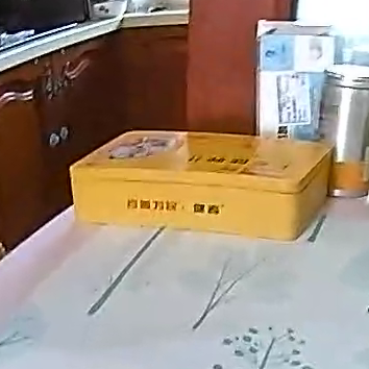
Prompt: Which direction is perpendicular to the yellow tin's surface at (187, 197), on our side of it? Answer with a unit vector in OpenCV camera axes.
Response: x=-0.39, y=0.29, z=-0.87

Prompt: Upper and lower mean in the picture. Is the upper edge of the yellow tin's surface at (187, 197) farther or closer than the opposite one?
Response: closer

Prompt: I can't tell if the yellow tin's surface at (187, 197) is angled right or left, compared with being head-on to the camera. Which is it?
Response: left

